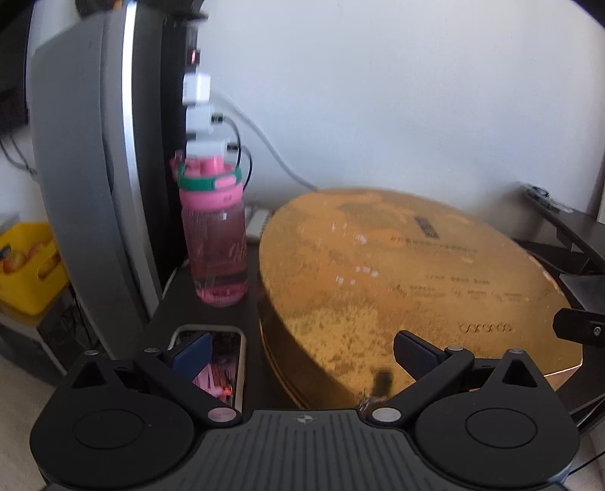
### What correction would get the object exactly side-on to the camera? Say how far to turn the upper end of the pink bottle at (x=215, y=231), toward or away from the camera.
turn it away from the camera by 28°

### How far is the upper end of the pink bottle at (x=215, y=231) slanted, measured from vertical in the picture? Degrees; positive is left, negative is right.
5

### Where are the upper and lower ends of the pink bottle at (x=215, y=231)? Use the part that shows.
(x=210, y=155) and (x=224, y=306)

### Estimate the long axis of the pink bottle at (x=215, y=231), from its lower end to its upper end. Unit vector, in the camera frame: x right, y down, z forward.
(0.06, -0.87, -0.48)

